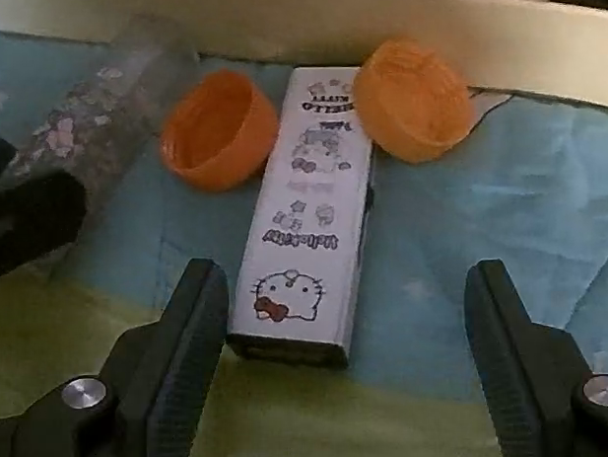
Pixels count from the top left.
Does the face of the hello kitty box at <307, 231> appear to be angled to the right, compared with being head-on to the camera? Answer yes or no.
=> No
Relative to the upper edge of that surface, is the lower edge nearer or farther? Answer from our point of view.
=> Nearer
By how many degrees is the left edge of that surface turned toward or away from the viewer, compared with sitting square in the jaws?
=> 6° away
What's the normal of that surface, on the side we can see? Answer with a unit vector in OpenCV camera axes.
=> [-0.16, -0.49, -0.86]
